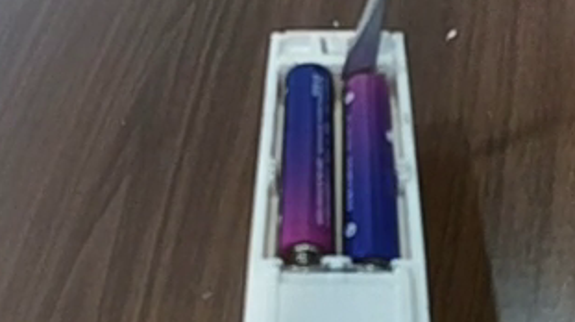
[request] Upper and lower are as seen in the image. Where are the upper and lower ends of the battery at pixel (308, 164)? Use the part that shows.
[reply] (308, 63) and (307, 265)
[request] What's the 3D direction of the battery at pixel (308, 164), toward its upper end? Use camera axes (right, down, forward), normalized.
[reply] [0.02, -0.79, 0.62]
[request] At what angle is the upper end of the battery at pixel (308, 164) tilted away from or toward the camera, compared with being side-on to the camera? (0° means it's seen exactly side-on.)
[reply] 39° away
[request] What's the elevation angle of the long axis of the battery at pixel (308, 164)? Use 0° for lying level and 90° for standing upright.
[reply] 4°
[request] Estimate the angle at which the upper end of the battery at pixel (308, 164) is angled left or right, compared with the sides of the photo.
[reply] 0°
